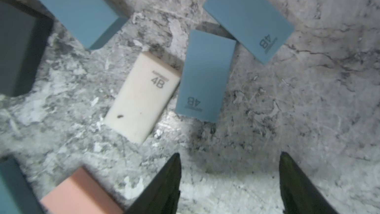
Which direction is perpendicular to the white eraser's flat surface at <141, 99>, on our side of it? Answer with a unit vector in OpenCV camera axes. (-0.19, 0.33, -0.92)
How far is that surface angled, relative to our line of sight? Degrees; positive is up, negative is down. -18
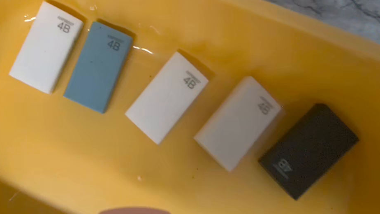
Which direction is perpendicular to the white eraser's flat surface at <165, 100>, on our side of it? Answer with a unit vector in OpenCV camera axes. (0.22, 0.06, -0.97)
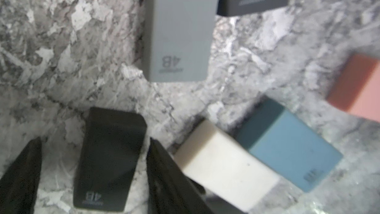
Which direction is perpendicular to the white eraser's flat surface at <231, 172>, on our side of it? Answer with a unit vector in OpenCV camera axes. (0.43, 0.51, -0.74)
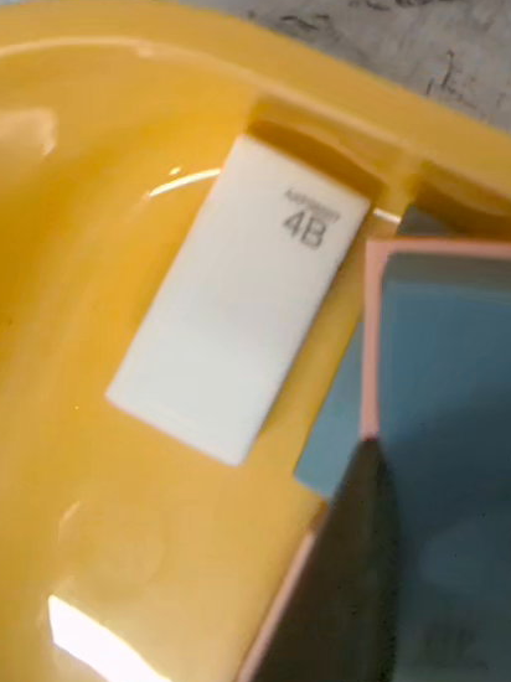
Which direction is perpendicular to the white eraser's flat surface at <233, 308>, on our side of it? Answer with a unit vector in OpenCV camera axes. (-0.26, 0.19, -0.94)
